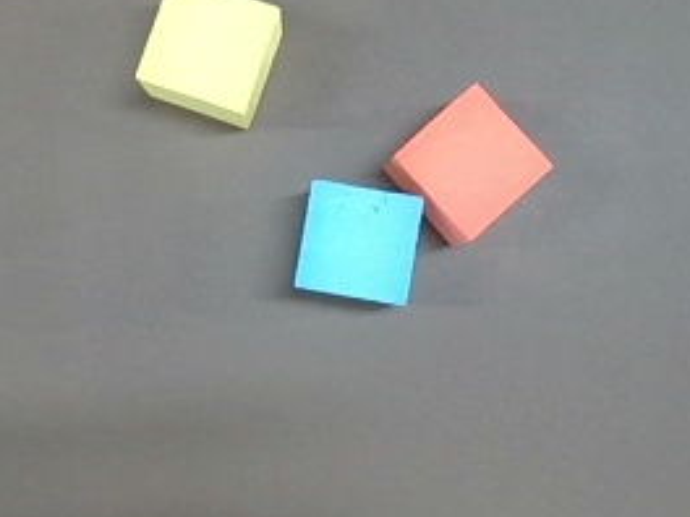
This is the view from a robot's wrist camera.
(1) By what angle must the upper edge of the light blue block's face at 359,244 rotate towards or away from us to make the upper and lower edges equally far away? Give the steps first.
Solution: Normal (right, down, forward): (0.04, -0.02, -1.00)
Result: Turn it 2° towards us.
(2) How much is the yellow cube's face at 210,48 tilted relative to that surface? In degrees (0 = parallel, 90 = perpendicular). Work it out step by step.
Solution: Normal (right, down, forward): (0.05, -0.01, -1.00)
Other normal: (0.04, -0.02, -1.00)
Result: 1°.
